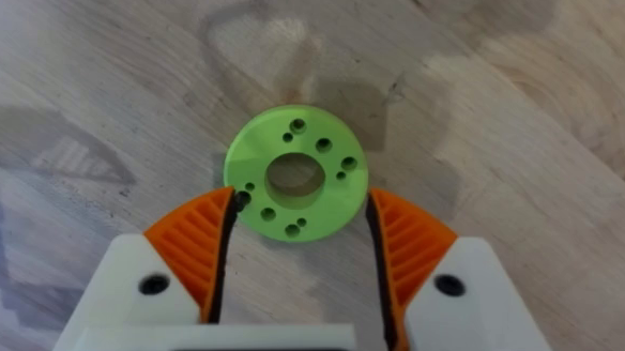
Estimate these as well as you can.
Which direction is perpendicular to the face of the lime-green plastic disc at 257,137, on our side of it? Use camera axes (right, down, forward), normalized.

x=0.02, y=0.41, z=-0.91

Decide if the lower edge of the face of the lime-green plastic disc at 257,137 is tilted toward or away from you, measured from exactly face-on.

Away.

